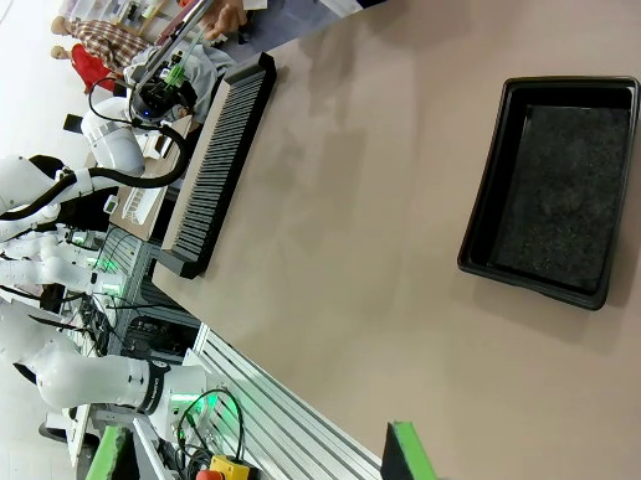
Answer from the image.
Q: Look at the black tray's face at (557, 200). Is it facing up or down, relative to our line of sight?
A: Up.
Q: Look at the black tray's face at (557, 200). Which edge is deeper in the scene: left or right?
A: The left edge.
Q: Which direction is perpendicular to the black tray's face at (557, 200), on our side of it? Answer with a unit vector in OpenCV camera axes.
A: x=-0.76, y=-0.34, z=-0.55
